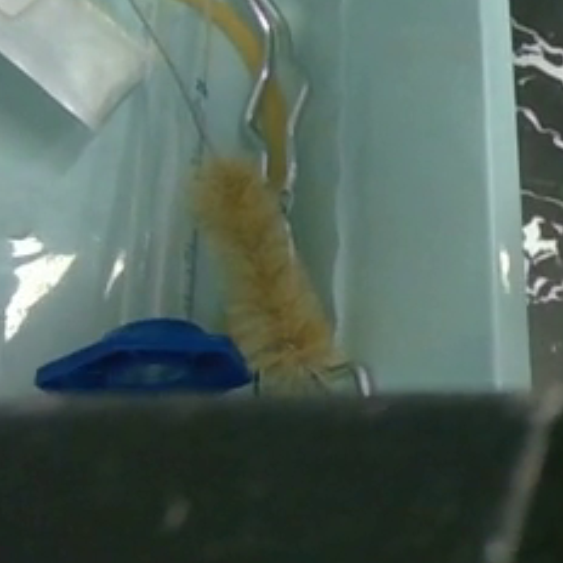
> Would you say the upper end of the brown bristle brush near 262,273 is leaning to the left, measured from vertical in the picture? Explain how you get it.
Ends: upper 220,154; lower 305,392
Result: Yes
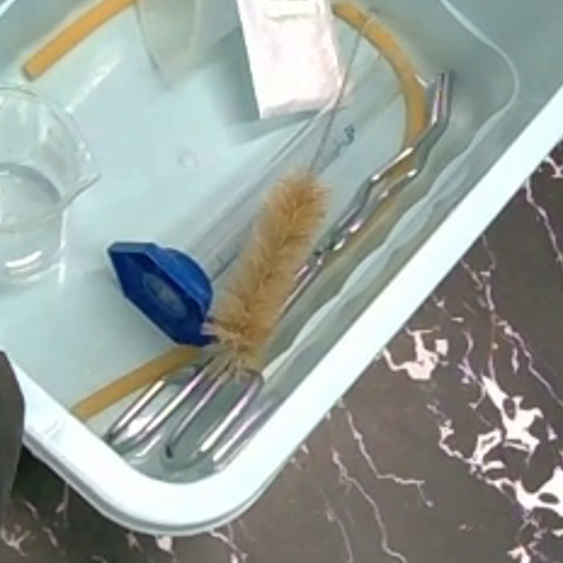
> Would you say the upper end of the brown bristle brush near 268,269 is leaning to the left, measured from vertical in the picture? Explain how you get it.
Ends: upper 311,173; lower 224,367
Result: No
